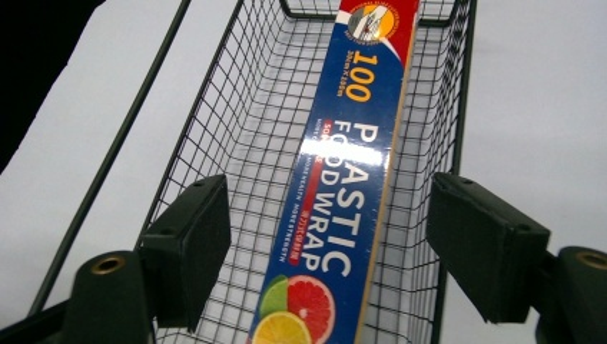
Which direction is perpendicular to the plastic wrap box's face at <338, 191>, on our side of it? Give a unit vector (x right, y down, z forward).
[-0.19, -0.35, -0.92]
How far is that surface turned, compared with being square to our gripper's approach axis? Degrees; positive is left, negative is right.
14
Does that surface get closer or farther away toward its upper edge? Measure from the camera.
farther away
